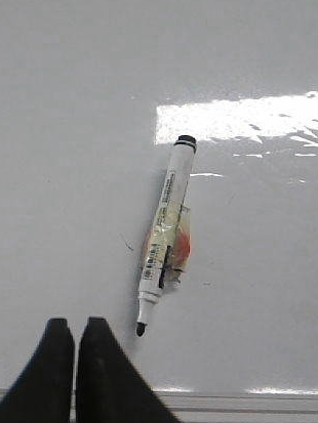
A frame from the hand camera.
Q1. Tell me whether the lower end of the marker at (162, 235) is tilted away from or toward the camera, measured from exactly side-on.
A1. toward the camera

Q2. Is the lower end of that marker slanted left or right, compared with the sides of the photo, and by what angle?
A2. 14° left

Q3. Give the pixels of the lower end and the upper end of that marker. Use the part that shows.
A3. (138, 335) and (187, 135)

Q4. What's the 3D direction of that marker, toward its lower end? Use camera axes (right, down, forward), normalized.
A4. (-0.21, 0.82, -0.53)

